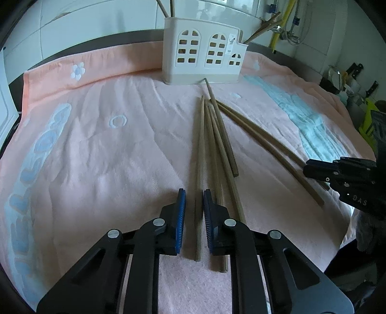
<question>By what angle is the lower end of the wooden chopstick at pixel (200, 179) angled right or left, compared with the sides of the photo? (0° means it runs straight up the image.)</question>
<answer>2 degrees left</answer>
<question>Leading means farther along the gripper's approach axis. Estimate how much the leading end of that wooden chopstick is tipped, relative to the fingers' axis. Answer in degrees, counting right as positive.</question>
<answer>4</answer>
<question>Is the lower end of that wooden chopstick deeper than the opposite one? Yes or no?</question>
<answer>No</answer>
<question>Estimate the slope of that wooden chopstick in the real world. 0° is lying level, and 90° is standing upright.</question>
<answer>1 degree</answer>
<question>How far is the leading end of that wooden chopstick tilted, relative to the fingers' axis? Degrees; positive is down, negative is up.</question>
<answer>-35</answer>
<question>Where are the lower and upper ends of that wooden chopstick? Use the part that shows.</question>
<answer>(196, 261) and (202, 95)</answer>
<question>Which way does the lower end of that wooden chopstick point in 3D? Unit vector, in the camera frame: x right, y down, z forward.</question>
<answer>[-0.06, 0.77, -0.64]</answer>
